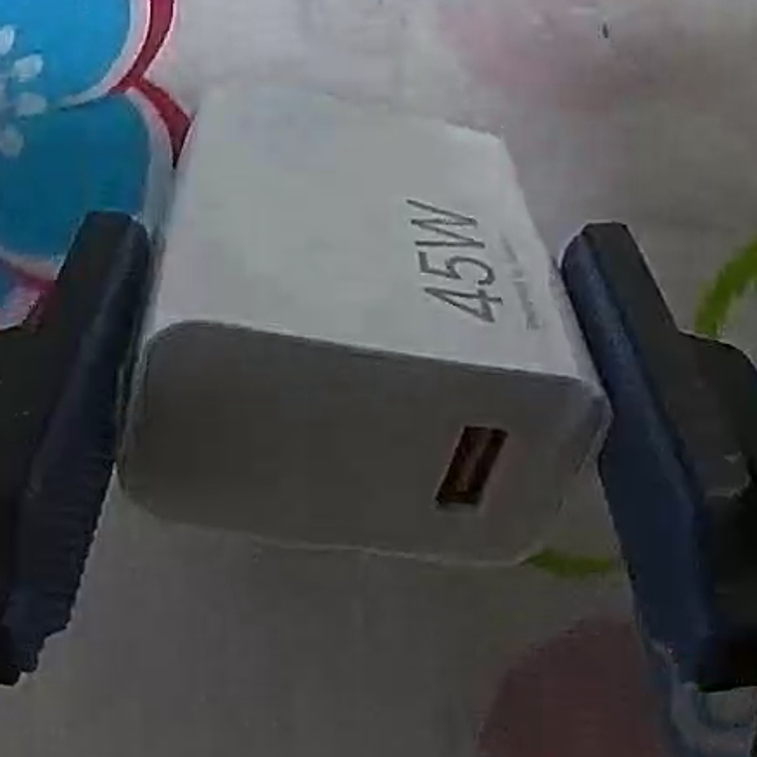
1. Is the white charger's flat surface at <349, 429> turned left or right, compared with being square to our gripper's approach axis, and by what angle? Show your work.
Normal (right, down, forward): x=0.05, y=0.59, z=-0.80
Fingers: x=-0.04, y=-0.61, z=0.79
Result: Right by 1°
